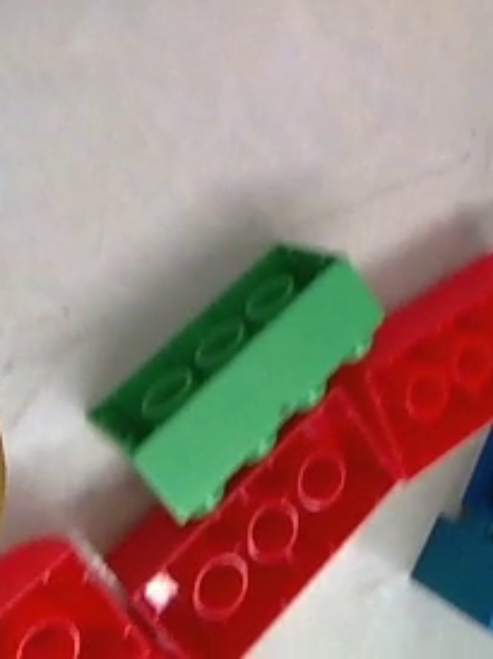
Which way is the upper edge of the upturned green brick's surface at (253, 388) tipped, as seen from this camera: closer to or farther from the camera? Closer to the camera
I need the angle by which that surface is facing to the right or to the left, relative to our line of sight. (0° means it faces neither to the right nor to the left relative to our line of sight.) 27 degrees to the right
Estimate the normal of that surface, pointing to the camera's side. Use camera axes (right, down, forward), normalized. [0.44, 0.17, -0.88]
